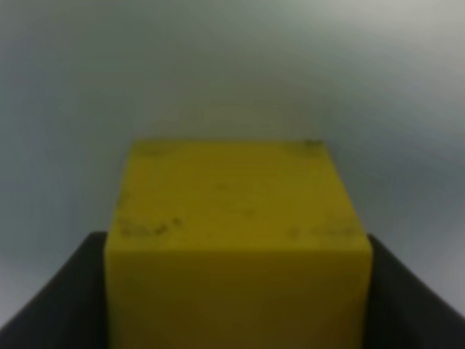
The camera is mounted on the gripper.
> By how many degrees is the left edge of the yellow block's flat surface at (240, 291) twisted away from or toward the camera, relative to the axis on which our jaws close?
toward by 3 degrees
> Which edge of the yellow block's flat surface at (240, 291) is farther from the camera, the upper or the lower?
lower
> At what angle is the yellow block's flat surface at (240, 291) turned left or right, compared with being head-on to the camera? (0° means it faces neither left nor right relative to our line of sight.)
right by 7 degrees
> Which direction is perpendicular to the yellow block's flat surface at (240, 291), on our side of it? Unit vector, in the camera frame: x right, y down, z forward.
x=0.09, y=0.40, z=-0.91
